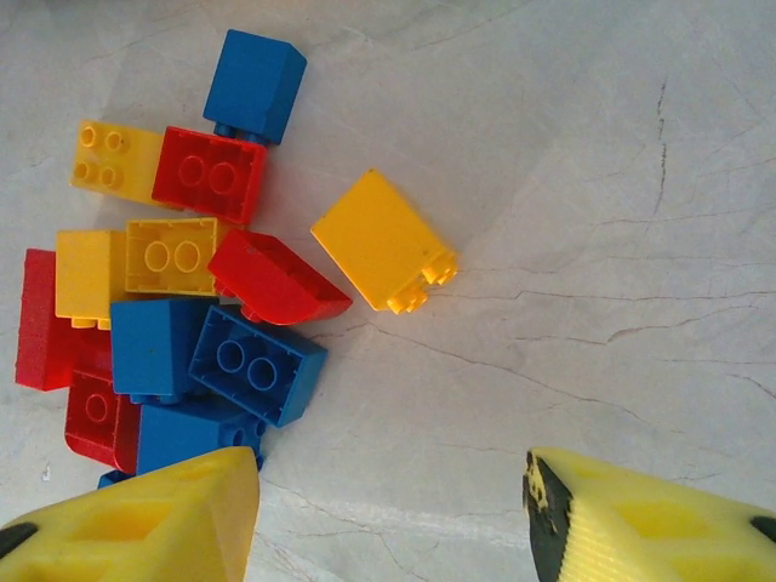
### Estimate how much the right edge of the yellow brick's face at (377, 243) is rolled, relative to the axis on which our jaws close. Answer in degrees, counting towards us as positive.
17

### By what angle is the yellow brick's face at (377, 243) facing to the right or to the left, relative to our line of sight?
18 deg left

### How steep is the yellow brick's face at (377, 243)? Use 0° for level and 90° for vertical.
1 deg

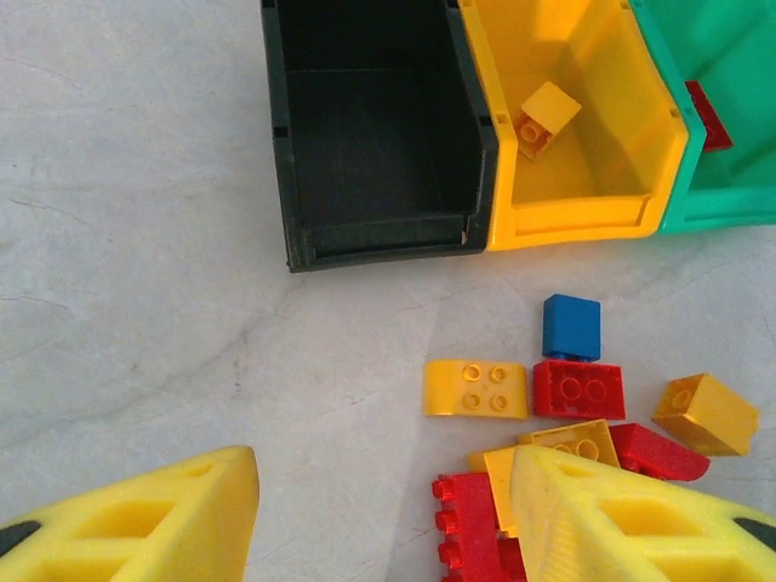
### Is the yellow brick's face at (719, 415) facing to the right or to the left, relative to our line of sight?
right

